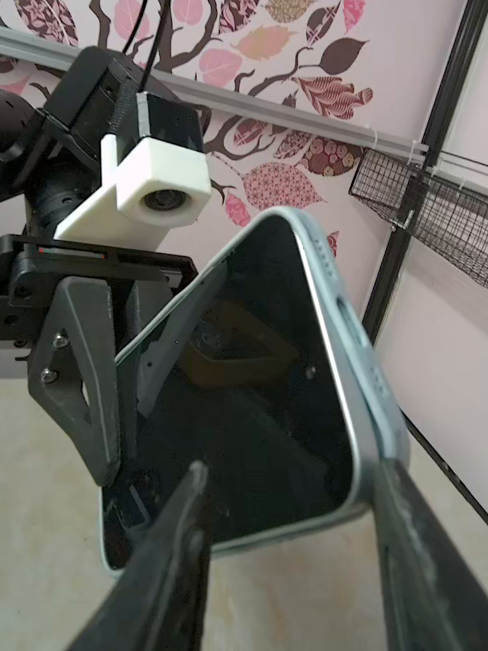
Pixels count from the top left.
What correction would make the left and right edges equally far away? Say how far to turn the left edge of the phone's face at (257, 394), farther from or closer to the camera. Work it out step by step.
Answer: Normal (right, down, forward): (-0.84, -0.06, -0.54)
Result: turn it closer to the camera by 55 deg
